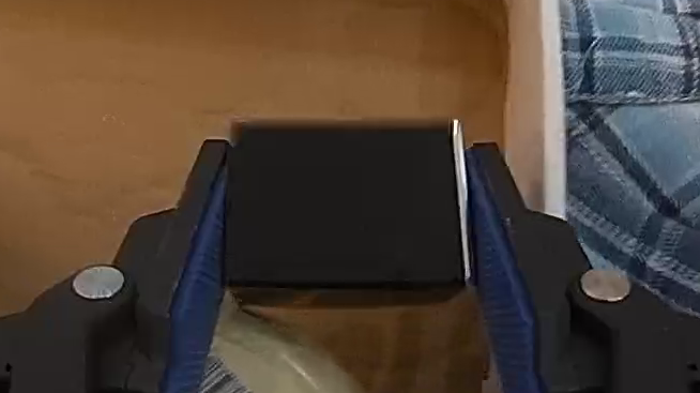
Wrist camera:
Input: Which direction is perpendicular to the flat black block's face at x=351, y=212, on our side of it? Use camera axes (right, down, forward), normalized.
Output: x=0.01, y=-0.35, z=-0.94
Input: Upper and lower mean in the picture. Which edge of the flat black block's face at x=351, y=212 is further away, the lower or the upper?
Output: the upper edge
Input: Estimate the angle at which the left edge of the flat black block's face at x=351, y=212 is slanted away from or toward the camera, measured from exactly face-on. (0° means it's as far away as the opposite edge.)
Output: 0°
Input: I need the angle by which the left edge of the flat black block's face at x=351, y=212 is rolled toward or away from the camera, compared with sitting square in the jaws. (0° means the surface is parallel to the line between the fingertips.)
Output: 1° away from the camera
